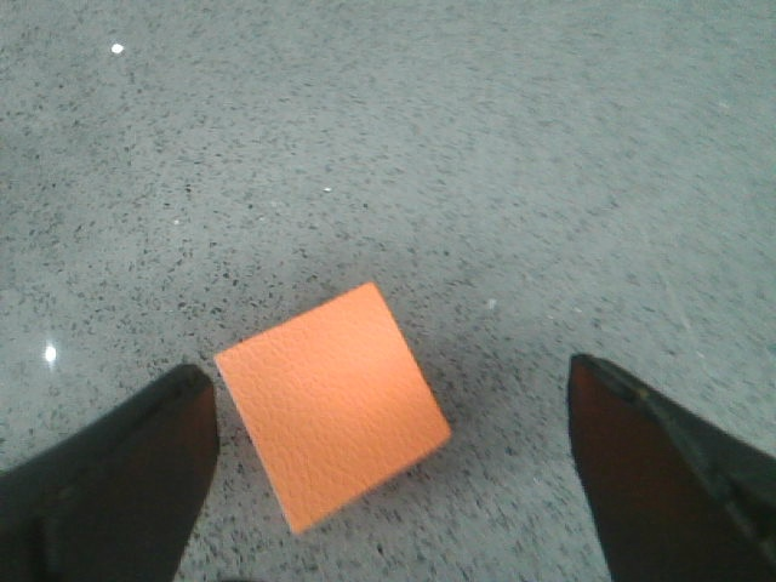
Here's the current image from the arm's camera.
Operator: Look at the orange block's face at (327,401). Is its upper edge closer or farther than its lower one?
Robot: Farther.
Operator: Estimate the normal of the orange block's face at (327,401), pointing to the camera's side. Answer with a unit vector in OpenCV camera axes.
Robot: x=0.15, y=-0.36, z=-0.92
